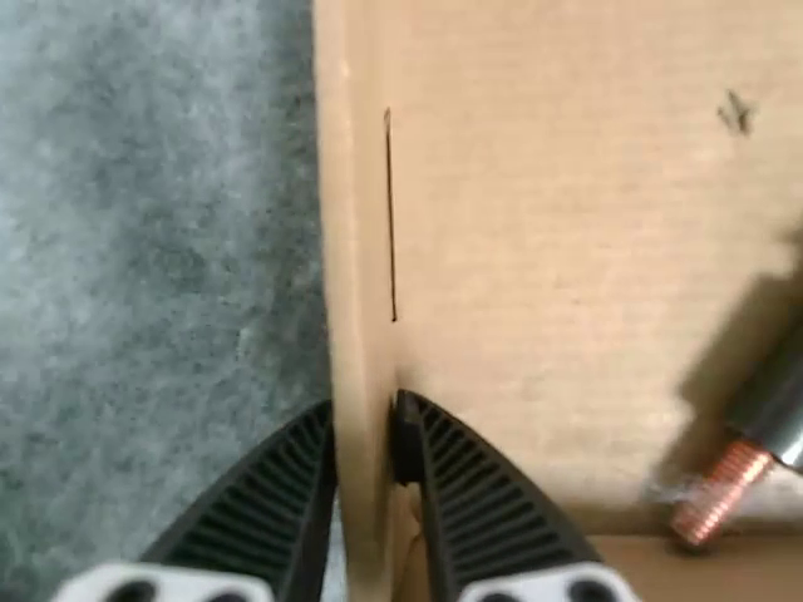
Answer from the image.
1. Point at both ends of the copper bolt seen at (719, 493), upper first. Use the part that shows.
(757, 444) and (681, 541)
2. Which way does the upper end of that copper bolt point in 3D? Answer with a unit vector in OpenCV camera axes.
(0.54, -0.83, -0.15)
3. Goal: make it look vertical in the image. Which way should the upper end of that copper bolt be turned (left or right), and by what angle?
Turn it left by 38 deg
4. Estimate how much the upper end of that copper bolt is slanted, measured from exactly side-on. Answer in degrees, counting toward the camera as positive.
6
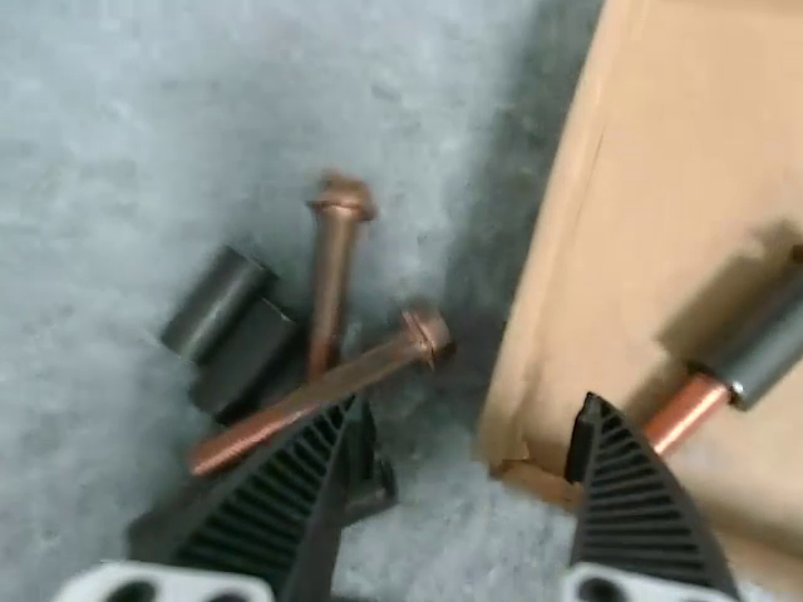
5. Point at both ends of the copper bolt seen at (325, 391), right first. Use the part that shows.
(446, 324) and (189, 465)
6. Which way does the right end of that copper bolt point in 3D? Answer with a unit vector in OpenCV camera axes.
(0.88, -0.48, 0.03)
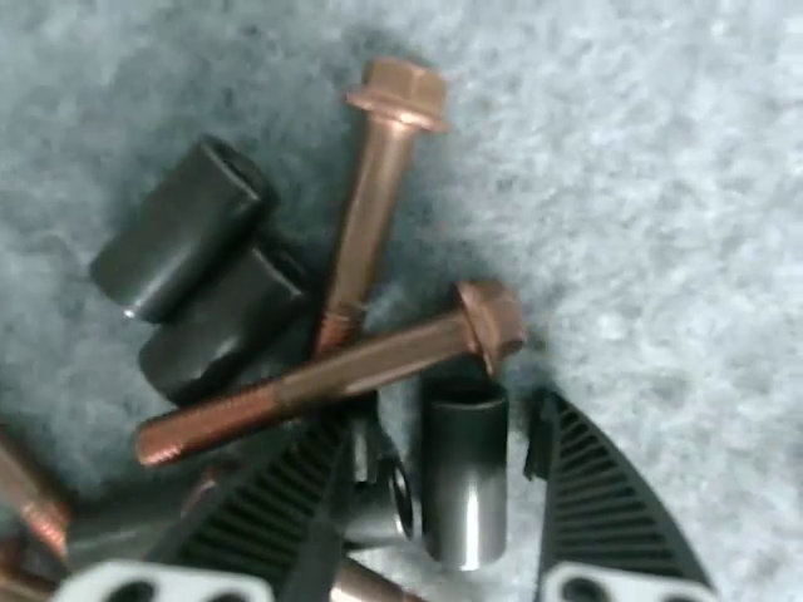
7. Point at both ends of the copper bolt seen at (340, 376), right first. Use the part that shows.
(520, 309) and (136, 451)
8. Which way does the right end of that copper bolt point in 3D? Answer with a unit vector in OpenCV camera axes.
(0.93, -0.35, -0.12)
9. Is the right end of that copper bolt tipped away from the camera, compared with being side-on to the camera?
No
